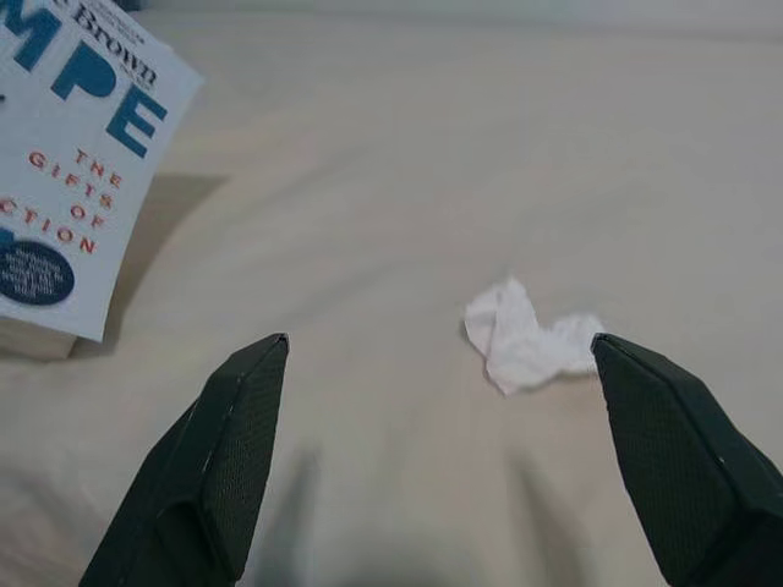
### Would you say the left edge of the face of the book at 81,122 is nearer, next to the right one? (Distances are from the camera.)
yes

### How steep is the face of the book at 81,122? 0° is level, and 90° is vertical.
71°

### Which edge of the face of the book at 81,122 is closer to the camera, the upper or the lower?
the lower edge

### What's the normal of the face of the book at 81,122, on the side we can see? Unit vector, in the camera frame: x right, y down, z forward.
(0.88, -0.11, -0.47)

